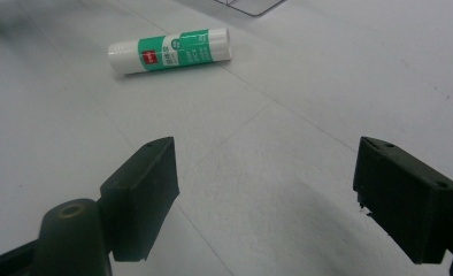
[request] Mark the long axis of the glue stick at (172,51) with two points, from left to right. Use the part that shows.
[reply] (109,61) and (230,43)
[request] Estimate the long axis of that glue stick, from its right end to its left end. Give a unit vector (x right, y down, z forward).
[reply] [-0.98, 0.11, 0.16]
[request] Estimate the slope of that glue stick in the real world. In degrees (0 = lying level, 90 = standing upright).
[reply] 0°
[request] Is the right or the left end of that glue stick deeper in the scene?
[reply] the left end
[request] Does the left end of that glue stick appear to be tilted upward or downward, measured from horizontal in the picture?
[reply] downward
